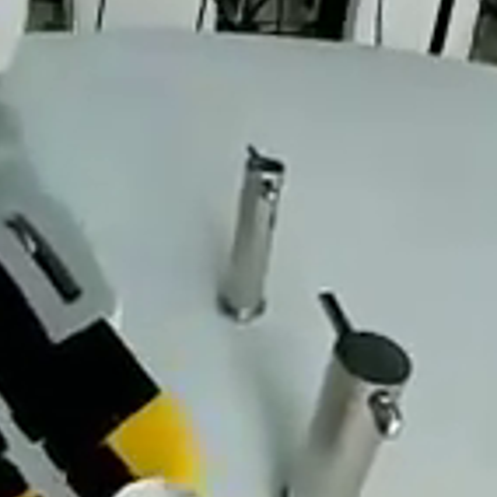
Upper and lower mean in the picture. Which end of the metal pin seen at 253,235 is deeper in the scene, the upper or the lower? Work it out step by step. Ends: lower 236,320; upper 268,151
Axis, upper to lower (right, down, forward): (-0.16, 0.82, 0.56)
Result: Lower
